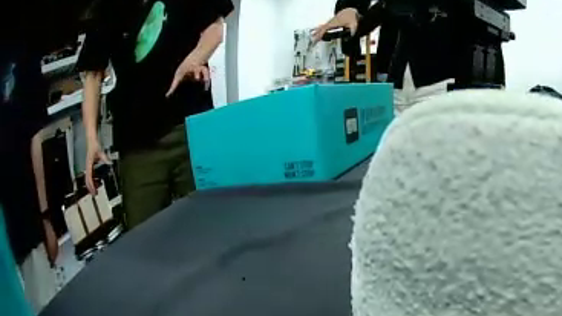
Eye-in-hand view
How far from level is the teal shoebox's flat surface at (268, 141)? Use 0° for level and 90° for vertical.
89°
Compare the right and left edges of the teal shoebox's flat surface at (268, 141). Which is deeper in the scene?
Left
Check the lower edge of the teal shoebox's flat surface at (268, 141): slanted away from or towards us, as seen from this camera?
Away
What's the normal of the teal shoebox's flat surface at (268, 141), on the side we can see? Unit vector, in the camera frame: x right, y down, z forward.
[-0.58, 0.22, -0.78]
